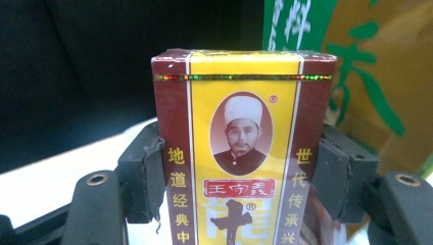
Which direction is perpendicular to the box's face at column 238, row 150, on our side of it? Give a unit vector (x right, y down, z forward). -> (0.00, 0.35, -0.94)
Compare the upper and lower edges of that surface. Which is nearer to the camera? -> the upper edge
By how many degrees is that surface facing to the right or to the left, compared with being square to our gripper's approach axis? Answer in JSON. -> {"direction": "none", "degrees": 0}
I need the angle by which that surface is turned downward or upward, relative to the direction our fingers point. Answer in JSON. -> {"direction": "down", "degrees": 3}
